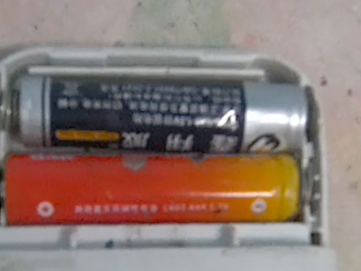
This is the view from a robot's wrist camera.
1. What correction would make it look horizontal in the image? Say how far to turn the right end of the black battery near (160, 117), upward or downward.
turn it upward by 1°
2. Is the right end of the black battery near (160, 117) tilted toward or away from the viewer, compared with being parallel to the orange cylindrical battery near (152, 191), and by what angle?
toward the viewer by 2°
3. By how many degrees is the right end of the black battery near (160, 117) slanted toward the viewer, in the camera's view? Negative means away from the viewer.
-5
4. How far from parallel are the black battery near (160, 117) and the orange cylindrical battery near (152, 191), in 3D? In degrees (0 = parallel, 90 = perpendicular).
2°
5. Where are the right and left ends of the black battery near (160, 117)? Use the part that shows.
(309, 121) and (11, 113)
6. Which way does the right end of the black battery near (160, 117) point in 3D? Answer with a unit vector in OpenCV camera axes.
x=0.99, y=0.02, z=0.12
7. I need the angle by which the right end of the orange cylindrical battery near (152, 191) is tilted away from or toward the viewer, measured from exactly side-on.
away from the viewer by 7°
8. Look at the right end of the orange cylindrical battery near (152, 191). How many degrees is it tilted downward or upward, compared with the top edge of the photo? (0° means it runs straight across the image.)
0°
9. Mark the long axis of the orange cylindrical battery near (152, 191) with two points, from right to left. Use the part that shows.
(299, 191) and (4, 190)
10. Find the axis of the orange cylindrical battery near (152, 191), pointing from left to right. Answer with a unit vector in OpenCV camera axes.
x=0.99, y=0.02, z=0.15
